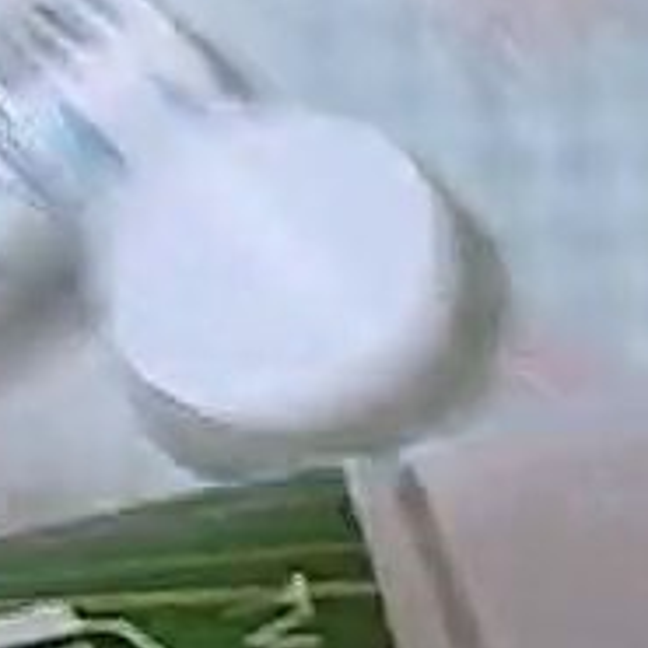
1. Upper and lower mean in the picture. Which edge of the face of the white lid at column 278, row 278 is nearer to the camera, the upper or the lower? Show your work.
Normal (right, down, forward): [-0.08, -0.41, -0.91]
Result: lower
